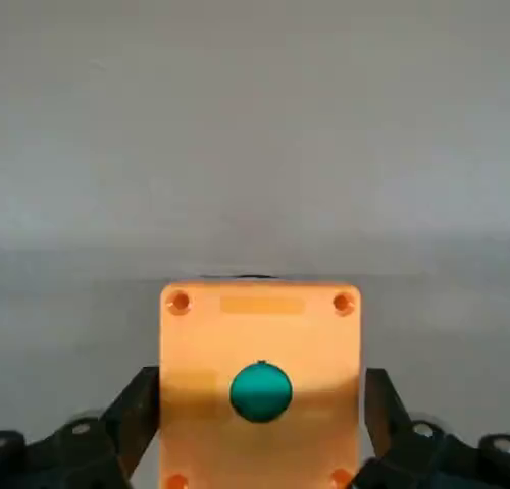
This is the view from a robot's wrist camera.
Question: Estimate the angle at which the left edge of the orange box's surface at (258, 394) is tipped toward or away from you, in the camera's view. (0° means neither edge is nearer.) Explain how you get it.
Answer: Normal (right, down, forward): [0.01, -0.03, -1.00]
Result: 1° toward

